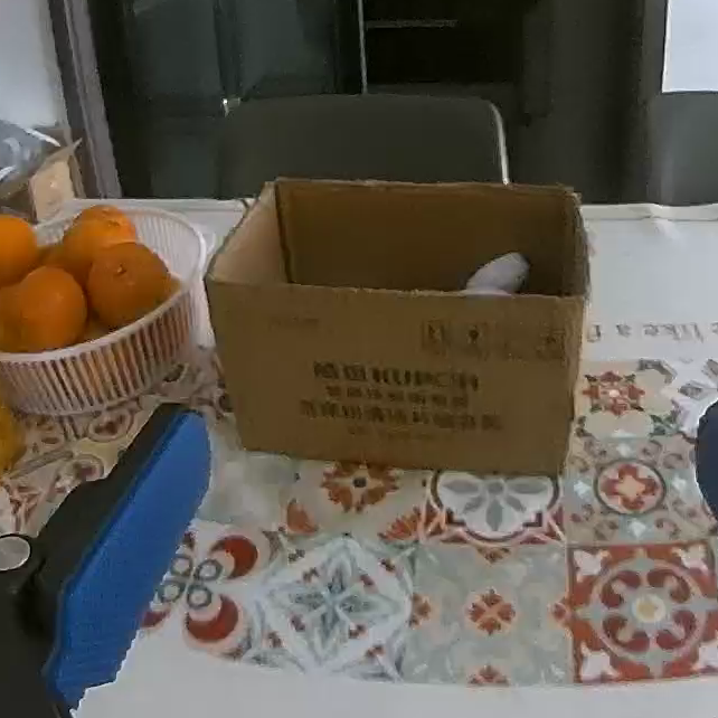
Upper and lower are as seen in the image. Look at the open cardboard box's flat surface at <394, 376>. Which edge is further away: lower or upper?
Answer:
lower
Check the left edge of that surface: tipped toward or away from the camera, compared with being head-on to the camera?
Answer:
away
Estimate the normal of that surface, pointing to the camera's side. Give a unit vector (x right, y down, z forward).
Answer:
x=-0.22, y=0.64, z=-0.74
